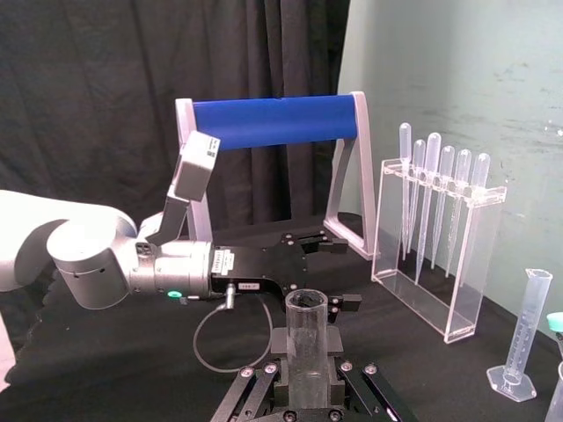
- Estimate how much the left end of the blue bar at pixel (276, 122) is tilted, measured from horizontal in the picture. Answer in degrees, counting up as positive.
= -2
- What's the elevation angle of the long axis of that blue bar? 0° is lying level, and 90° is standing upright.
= 2 deg.
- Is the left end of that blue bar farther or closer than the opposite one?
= Closer.
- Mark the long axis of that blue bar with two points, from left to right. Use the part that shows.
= (196, 125) and (357, 119)
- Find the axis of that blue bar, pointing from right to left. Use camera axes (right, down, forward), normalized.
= [-0.92, 0.13, -0.37]
